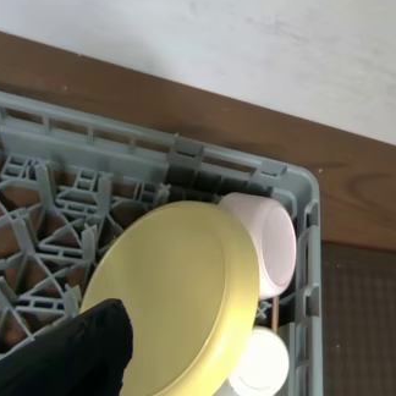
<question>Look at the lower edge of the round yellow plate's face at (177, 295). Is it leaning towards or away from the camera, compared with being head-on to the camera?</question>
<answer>towards</answer>
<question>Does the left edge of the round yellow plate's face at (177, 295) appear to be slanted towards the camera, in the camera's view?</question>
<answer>no</answer>
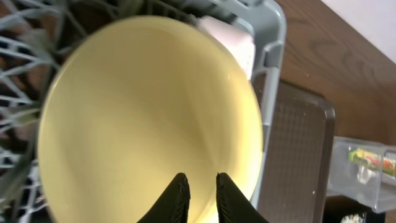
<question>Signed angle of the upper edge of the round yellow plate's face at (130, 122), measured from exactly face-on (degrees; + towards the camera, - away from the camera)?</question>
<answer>-3</answer>
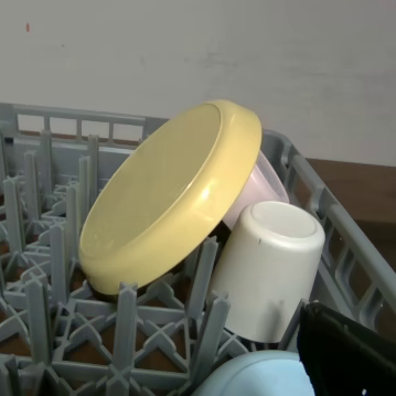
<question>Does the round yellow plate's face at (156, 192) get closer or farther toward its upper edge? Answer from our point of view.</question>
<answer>farther</answer>
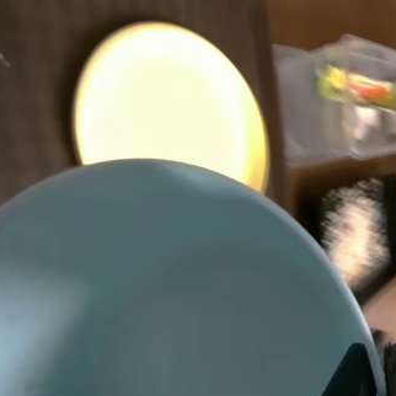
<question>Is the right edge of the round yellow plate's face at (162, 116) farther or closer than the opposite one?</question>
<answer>farther</answer>
